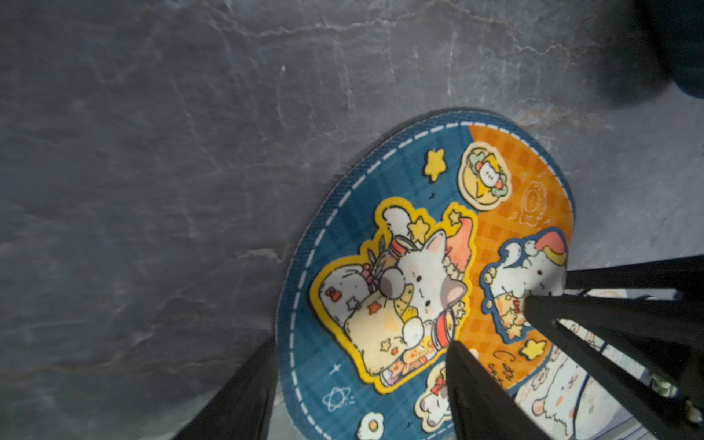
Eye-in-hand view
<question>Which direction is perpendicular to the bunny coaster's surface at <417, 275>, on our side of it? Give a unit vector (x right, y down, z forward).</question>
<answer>(0.35, 0.22, -0.91)</answer>
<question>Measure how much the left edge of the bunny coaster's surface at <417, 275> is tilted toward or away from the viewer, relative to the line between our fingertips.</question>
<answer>Toward by 21 deg.</answer>
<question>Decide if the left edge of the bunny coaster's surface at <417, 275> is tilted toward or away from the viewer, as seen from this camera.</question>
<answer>Toward.</answer>
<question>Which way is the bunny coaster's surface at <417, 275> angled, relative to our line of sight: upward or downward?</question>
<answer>Down.</answer>
